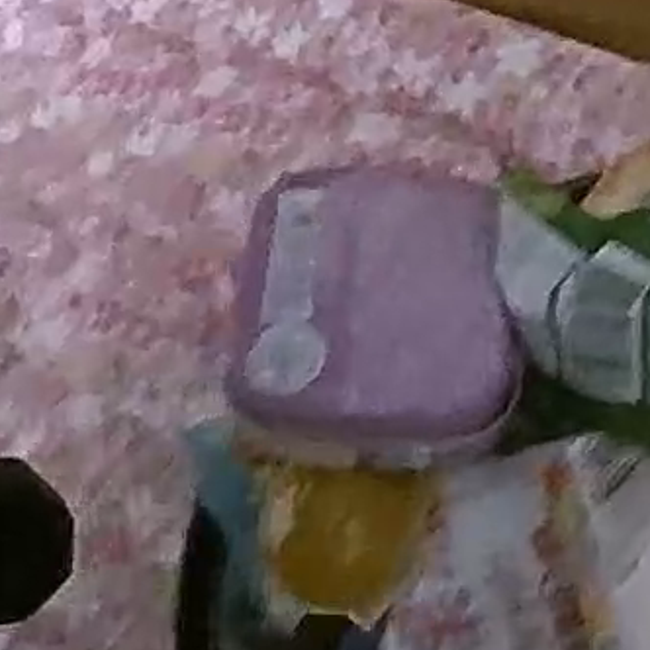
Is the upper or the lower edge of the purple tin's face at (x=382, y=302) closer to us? lower
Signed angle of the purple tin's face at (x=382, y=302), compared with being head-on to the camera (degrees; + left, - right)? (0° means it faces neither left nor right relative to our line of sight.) 0
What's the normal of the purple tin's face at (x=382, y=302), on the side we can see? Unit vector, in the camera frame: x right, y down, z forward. [-0.04, -0.64, -0.77]
